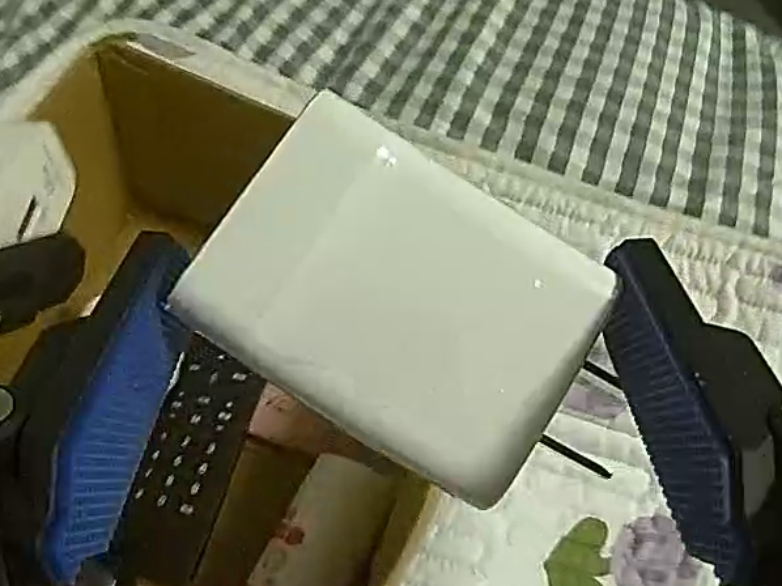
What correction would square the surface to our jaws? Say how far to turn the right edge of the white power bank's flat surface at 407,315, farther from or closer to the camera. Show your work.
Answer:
Normal (right, down, forward): (0.13, -0.17, -0.98)
Line between the fingertips: (1.00, 0.00, -0.01)
Result: Turn it 8 degrees closer to the camera.
